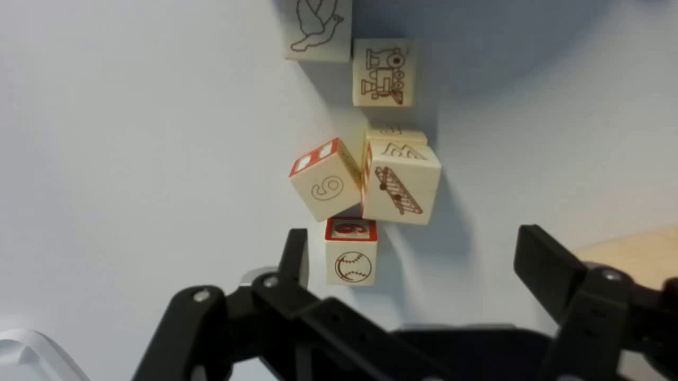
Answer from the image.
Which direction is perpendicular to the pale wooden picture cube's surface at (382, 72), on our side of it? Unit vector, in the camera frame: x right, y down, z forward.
x=-0.02, y=0.42, z=-0.91

